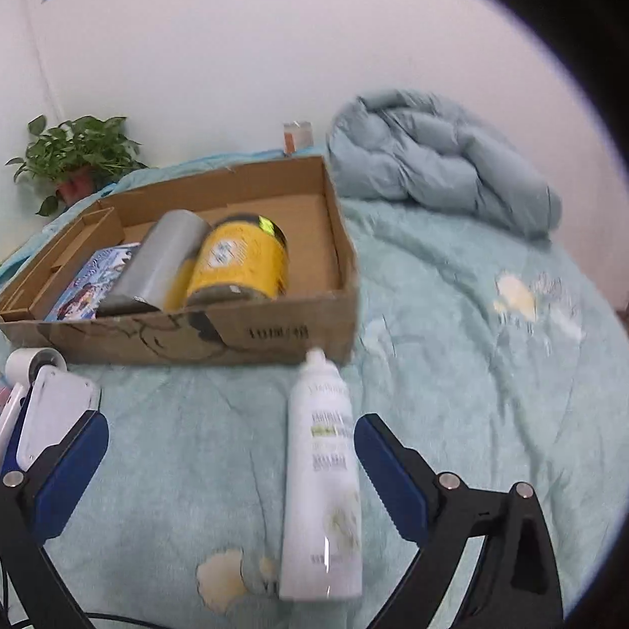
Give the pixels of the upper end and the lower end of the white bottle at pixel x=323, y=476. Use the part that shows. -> x=317, y=348 and x=316, y=600
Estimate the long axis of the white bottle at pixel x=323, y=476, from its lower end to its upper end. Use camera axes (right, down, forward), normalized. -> x=-0.07, y=-0.65, z=0.76
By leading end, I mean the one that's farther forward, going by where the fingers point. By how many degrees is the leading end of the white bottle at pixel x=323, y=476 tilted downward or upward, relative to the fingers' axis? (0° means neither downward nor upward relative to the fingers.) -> upward by 28 degrees
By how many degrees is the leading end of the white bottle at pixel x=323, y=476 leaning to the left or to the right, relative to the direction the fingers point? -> to the right by 9 degrees
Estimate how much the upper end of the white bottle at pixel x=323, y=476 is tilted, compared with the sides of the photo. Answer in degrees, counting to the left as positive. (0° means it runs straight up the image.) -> 0
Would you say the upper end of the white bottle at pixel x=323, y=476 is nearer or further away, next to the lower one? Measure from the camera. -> further away
